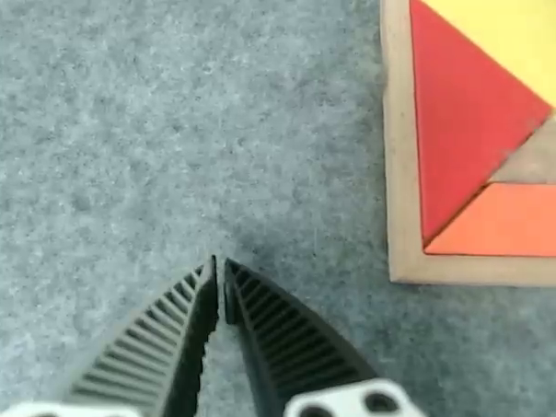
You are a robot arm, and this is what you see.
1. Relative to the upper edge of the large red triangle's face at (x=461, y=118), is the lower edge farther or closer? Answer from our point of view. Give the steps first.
Normal (right, down, forward): (-0.01, -0.25, -0.97)
Result: closer
